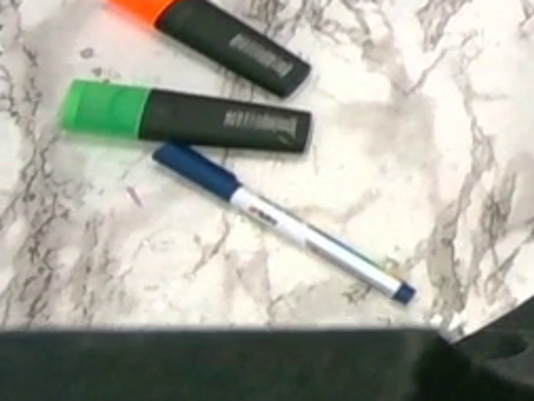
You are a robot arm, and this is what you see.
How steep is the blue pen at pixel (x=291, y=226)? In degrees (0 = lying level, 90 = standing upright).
1°
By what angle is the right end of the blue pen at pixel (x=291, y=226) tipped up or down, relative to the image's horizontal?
31° down
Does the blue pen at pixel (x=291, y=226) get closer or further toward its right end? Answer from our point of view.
closer
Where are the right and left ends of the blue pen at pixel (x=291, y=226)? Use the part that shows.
(x=412, y=298) and (x=158, y=147)
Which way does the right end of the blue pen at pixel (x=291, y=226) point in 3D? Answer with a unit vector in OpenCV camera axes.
x=0.80, y=0.55, z=-0.25
